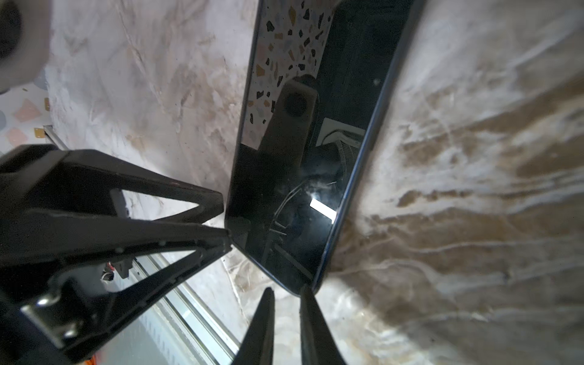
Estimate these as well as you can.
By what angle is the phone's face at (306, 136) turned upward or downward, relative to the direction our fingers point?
17° upward.
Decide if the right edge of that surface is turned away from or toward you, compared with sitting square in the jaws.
Toward me.
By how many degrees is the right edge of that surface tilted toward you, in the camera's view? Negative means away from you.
28
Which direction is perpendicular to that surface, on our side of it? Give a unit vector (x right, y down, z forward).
[-0.53, 0.14, -0.83]
